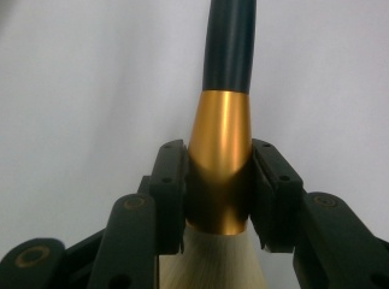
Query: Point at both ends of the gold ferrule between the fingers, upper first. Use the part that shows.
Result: x=225, y=91 and x=214, y=233
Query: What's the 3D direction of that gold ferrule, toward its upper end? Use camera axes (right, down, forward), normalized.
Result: (0.07, -1.00, -0.04)
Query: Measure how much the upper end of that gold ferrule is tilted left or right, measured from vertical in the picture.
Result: Right by 4 deg
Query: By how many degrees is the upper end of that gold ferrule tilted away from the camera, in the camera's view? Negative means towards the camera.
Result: -6
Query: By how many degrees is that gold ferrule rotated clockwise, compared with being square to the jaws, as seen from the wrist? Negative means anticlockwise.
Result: 4
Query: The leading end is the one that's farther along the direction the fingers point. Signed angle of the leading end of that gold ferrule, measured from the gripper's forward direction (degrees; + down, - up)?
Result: -75
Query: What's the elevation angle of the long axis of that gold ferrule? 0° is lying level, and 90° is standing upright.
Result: 5 deg
